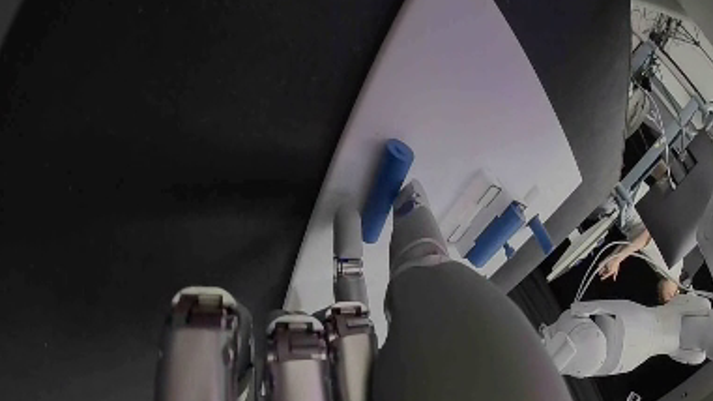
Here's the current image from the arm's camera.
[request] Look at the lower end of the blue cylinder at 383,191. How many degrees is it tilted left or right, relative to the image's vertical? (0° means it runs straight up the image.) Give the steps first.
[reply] Ends: lower 363,240; upper 403,143
Result: 22 degrees left
